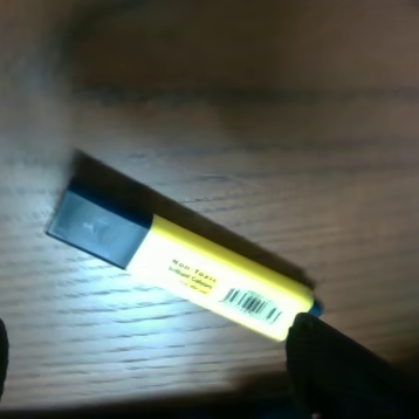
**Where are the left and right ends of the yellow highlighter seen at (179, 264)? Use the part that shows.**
(57, 208) and (314, 325)

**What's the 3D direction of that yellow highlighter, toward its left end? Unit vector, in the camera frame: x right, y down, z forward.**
x=-0.84, y=-0.42, z=-0.35

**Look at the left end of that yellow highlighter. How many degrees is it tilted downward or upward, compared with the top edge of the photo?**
24° upward

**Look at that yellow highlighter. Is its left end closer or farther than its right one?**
closer

